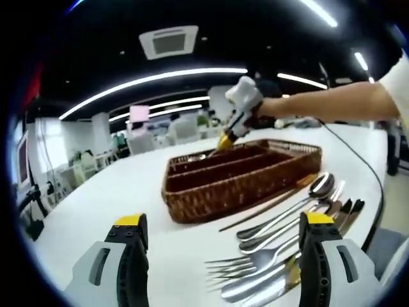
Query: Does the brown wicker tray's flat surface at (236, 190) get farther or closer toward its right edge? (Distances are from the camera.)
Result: farther
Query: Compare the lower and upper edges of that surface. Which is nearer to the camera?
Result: upper
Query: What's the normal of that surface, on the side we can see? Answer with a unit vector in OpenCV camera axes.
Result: x=0.18, y=0.12, z=-0.98
